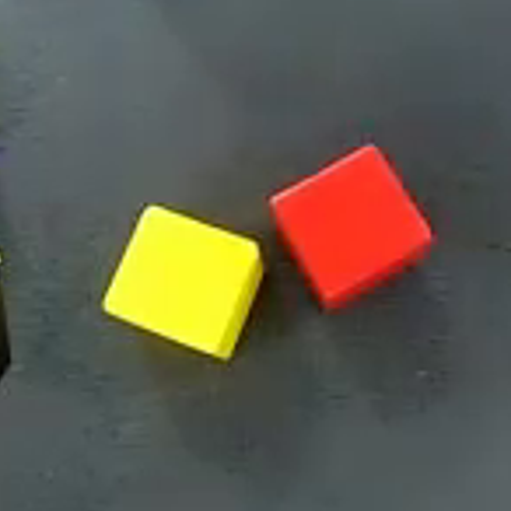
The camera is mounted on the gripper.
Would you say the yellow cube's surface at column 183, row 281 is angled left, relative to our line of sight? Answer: Yes.
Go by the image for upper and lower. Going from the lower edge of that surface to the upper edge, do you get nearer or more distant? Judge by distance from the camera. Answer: More distant.
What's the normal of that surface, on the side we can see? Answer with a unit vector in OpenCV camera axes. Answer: [-0.08, -0.19, -0.98]
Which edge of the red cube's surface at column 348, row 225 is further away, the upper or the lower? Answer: The upper edge.
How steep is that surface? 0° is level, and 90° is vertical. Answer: 2 degrees.
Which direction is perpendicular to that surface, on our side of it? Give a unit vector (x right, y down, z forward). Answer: [-0.10, -0.18, -0.98]
